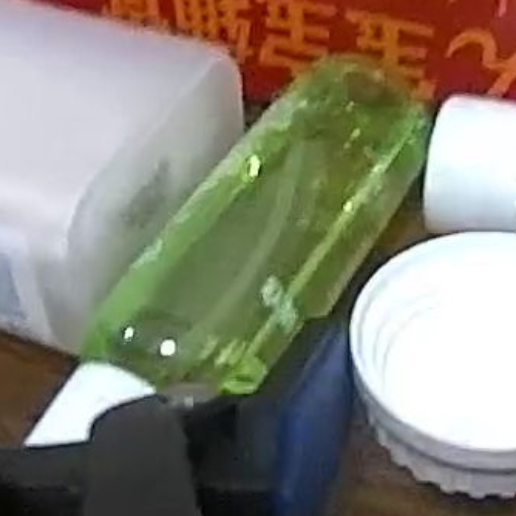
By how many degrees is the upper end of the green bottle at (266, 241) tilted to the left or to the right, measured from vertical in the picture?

right by 39°

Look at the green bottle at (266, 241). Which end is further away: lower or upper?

upper

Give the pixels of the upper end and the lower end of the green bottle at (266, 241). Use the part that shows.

(399, 76) and (135, 405)

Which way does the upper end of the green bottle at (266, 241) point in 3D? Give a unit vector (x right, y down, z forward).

x=0.51, y=-0.64, z=0.58

